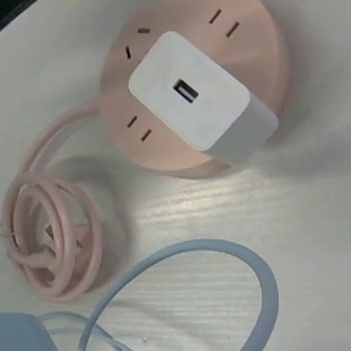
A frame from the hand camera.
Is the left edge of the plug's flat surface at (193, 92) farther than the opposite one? yes
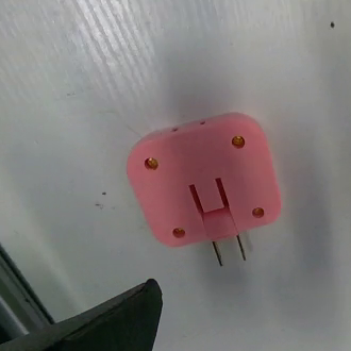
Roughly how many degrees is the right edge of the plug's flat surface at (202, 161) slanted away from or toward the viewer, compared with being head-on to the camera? toward by 4 degrees
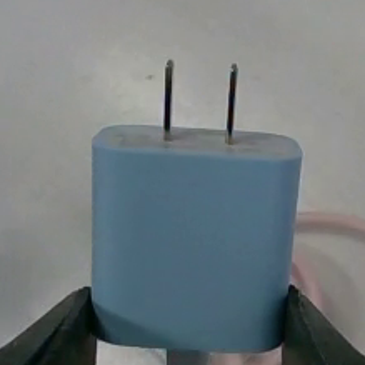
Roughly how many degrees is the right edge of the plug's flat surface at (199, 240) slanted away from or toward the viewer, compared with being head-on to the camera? away by 2 degrees
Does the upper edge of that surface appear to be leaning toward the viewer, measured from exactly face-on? yes
